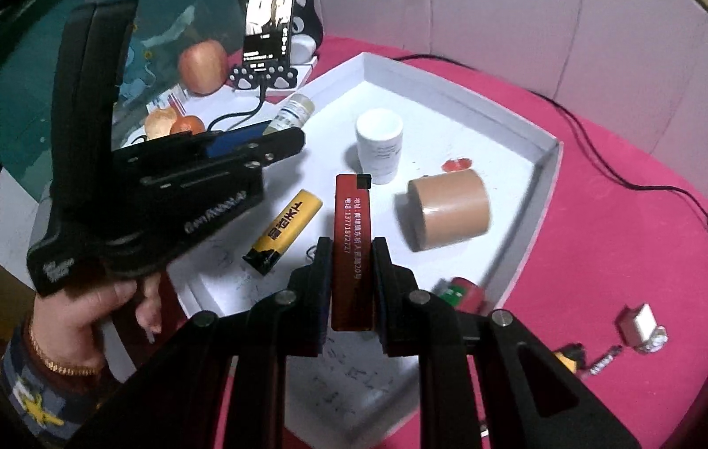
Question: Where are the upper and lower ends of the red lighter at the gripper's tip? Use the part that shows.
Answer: (350,174) and (354,331)

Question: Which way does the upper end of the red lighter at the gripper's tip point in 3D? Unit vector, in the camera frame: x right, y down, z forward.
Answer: [-0.03, -0.89, 0.46]

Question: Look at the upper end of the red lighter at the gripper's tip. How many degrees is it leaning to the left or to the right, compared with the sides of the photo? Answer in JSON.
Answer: {"direction": "left", "degrees": 1}

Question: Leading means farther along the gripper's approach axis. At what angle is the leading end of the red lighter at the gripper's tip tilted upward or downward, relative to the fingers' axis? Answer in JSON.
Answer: {"direction": "up", "degrees": 37}

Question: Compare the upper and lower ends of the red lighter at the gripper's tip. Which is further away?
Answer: Upper.

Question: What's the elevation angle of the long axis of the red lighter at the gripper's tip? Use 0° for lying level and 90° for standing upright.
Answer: 0 degrees.

